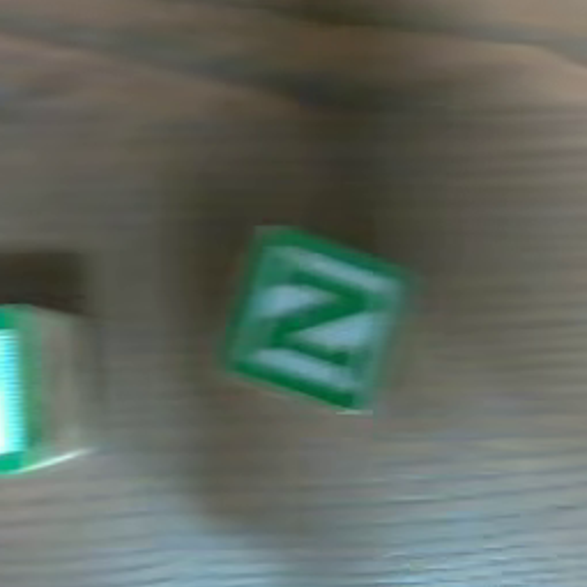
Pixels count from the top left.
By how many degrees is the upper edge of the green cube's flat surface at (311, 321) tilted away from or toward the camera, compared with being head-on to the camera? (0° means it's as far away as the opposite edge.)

4 deg away from the camera

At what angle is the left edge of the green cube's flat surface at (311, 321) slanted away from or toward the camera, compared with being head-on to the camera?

2 deg away from the camera

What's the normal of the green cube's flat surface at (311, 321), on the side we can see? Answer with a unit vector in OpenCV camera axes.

x=-0.05, y=-0.11, z=-0.99

